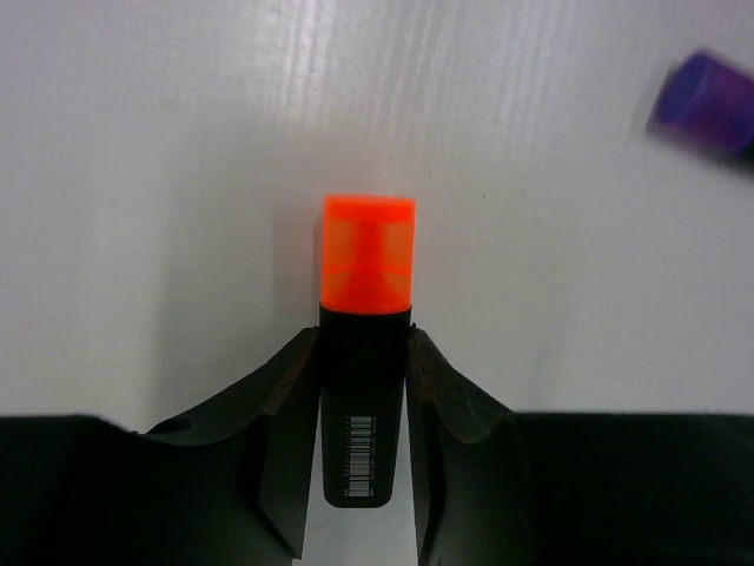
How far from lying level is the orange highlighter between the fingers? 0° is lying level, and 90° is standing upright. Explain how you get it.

Ends: upper (371, 196); lower (358, 507)
Axis, lower to upper (right, down, forward): [0.05, -0.97, -0.26]
Up: [0.18, 0.26, -0.95]
Result: 0°

